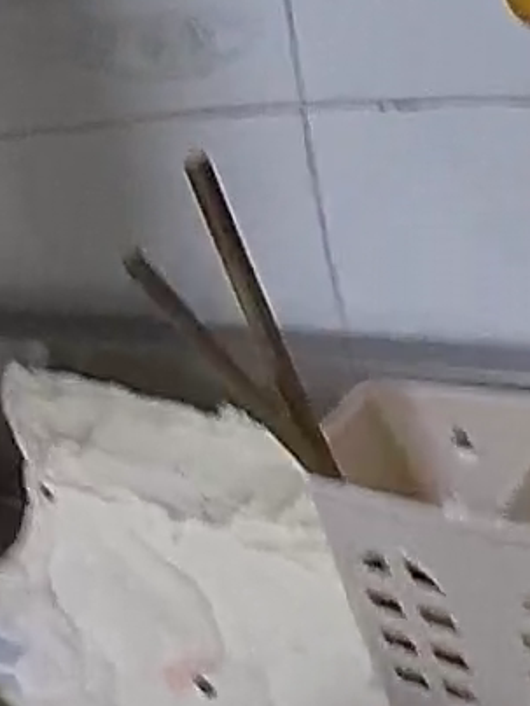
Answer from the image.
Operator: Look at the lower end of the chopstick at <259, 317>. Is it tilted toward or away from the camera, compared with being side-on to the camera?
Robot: away
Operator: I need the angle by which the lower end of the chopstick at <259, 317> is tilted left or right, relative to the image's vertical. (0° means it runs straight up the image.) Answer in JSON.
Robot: {"direction": "right", "degrees": 23}
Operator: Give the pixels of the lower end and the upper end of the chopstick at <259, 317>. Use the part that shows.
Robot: <333, 480> and <193, 152>
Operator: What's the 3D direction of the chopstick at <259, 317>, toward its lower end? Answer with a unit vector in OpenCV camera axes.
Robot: x=0.40, y=0.86, z=0.30
